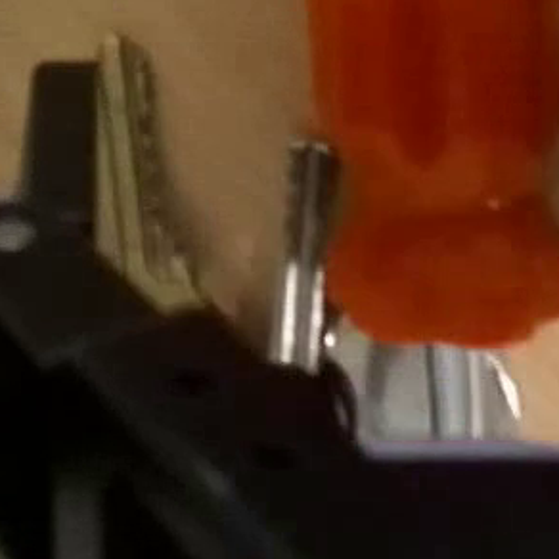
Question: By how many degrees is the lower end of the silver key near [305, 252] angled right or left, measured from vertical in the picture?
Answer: 5 degrees left.

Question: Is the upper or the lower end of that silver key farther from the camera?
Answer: The lower end.

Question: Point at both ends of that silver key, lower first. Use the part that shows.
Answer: [295, 370] and [315, 138]

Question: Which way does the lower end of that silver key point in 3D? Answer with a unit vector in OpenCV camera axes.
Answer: x=-0.09, y=0.94, z=0.34

